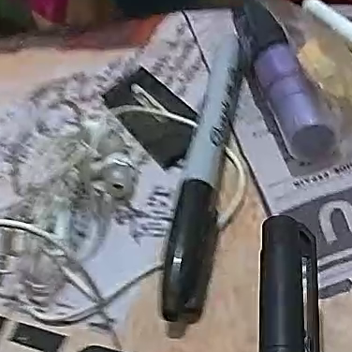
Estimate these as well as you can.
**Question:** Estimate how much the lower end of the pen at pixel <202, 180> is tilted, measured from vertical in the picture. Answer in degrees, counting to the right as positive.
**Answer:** -11

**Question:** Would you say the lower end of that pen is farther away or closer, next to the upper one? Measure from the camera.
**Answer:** closer

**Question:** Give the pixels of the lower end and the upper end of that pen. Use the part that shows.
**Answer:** <176, 322> and <232, 38>

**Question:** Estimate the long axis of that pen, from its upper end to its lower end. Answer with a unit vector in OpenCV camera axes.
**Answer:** (-0.17, 0.76, -0.63)

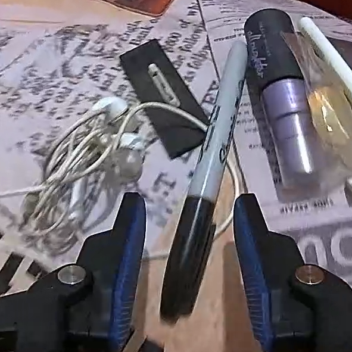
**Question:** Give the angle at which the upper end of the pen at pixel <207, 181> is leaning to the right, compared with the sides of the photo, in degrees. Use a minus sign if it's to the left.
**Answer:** 14

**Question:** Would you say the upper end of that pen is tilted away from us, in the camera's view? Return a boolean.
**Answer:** true

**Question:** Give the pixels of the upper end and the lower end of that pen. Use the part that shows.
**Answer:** <241, 39> and <169, 321>

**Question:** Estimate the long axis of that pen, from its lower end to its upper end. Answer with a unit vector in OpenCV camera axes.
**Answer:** (0.26, -0.90, 0.34)

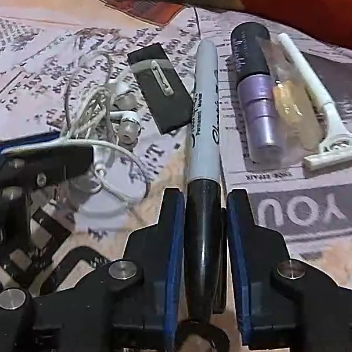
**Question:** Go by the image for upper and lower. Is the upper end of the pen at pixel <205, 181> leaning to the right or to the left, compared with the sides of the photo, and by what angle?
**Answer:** 1 degree right

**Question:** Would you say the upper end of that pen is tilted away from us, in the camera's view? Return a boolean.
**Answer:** true

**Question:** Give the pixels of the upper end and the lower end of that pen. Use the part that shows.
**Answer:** <207, 39> and <201, 321>

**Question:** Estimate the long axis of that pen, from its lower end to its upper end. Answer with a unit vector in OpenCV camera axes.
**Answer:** (0.08, -0.69, 0.72)

